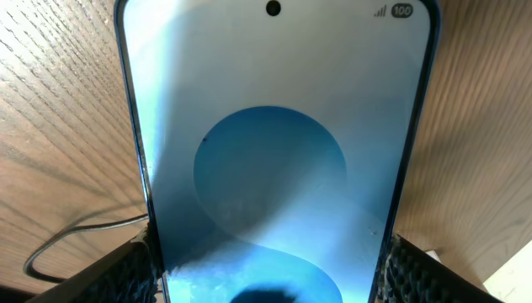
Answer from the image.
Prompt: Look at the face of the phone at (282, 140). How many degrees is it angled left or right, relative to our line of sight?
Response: Left by 2°

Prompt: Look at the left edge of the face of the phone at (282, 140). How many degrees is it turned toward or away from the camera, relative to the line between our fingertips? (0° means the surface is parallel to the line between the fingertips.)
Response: Away by 4°

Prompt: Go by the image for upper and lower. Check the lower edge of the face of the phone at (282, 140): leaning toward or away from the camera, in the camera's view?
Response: Away

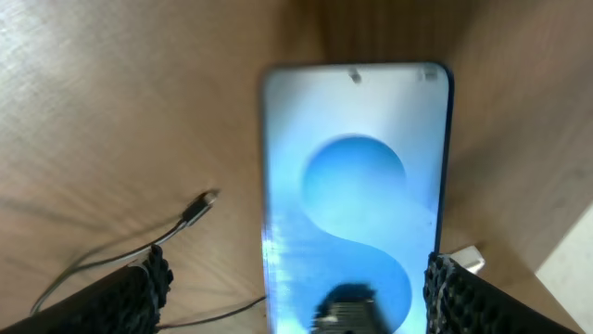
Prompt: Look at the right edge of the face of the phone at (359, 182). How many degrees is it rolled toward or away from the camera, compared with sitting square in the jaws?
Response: Toward by 1°

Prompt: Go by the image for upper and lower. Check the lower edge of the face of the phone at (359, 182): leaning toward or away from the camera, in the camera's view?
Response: Away

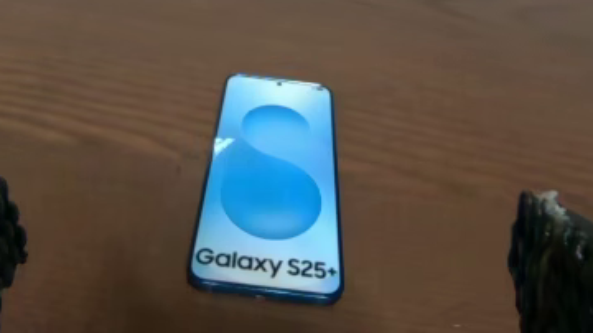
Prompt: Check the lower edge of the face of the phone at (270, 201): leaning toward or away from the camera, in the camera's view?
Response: Toward

